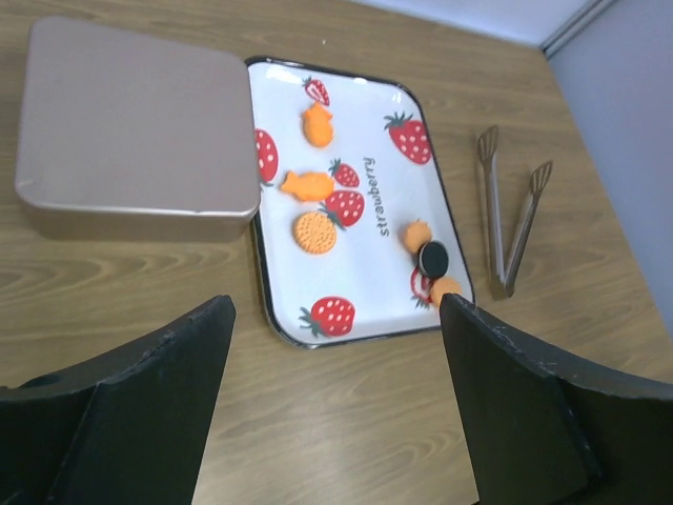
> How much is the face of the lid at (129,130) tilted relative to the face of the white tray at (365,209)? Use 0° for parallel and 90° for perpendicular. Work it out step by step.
Normal (right, down, forward): x=0.41, y=-0.33, z=-0.85
Other normal: x=0.43, y=-0.33, z=-0.84
Result: 1°.
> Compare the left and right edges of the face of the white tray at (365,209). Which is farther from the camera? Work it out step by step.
Normal (right, down, forward): x=0.43, y=-0.33, z=-0.84
Result: Right.
